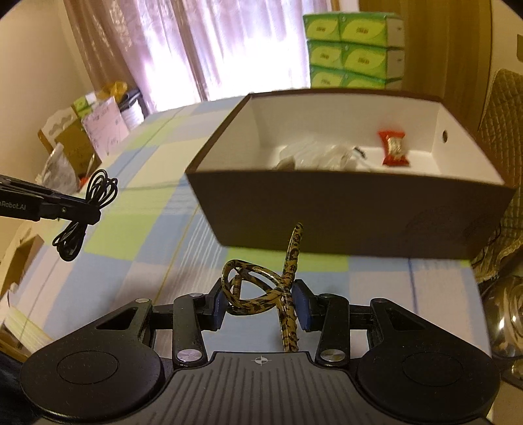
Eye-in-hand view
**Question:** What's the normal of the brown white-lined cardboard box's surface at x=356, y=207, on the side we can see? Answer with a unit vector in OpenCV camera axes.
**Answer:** [-0.24, 0.70, -0.67]

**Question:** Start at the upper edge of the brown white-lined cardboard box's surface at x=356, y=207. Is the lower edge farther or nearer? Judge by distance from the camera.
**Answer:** Farther.

